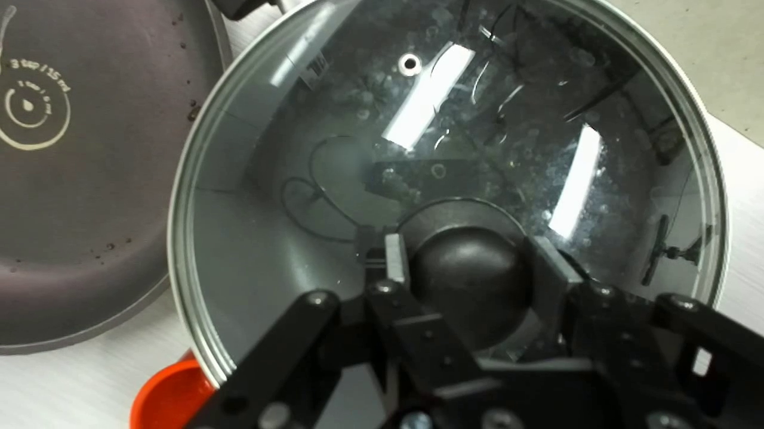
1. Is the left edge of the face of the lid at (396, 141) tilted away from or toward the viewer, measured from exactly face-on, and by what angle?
3 degrees toward
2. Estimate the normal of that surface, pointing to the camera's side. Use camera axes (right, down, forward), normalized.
(0.03, 0.18, -0.98)
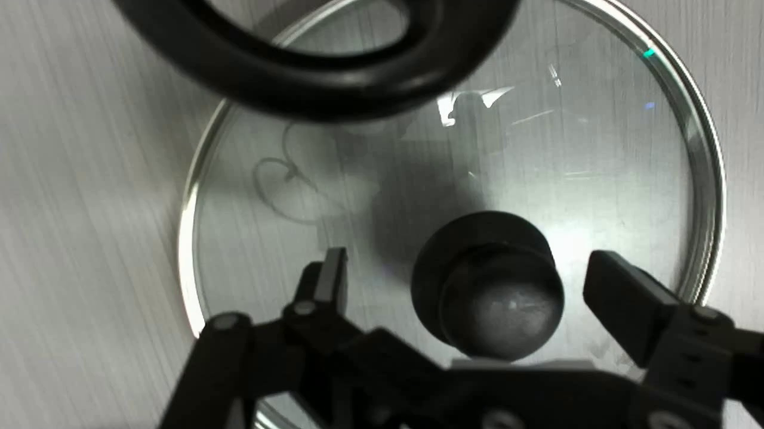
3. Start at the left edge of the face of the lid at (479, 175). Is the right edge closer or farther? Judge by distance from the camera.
Farther
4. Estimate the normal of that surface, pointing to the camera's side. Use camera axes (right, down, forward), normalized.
(0.11, 0.24, -0.96)
